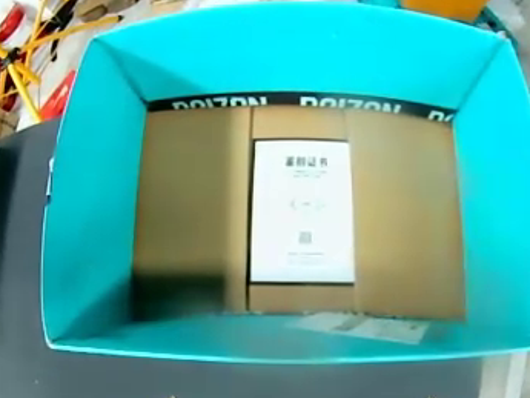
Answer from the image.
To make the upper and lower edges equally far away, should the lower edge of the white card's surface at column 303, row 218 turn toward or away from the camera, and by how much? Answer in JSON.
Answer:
{"turn": "away", "degrees": 12}
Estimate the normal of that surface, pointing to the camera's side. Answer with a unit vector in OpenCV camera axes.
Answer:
[-0.10, -0.27, -0.96]
